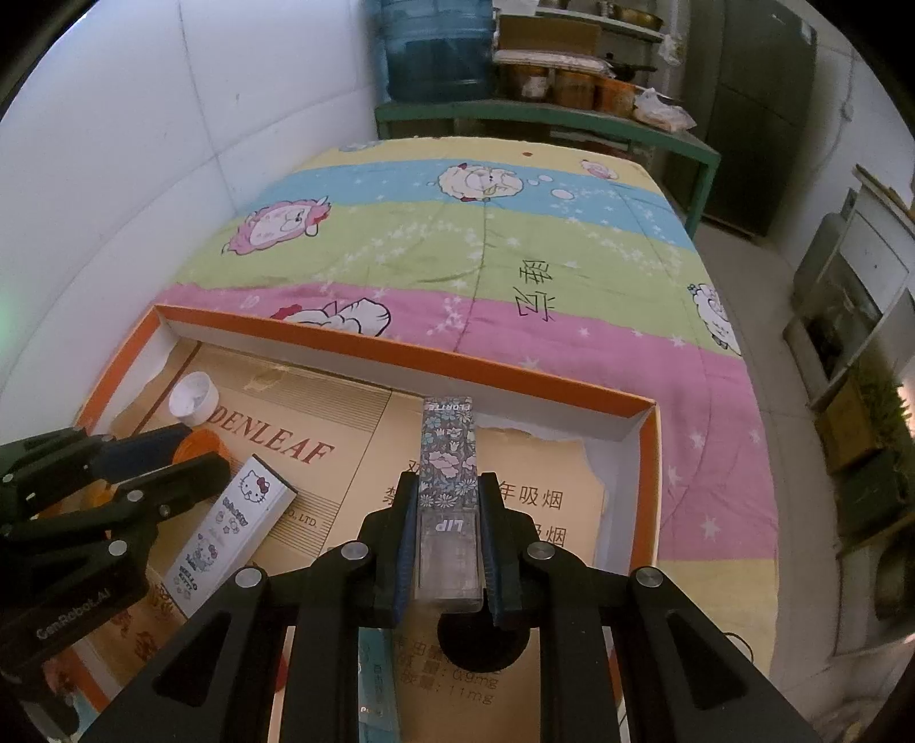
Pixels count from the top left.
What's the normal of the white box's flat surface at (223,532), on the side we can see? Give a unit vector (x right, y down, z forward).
x=0.02, y=-0.55, z=-0.84

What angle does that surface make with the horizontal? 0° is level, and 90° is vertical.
6°

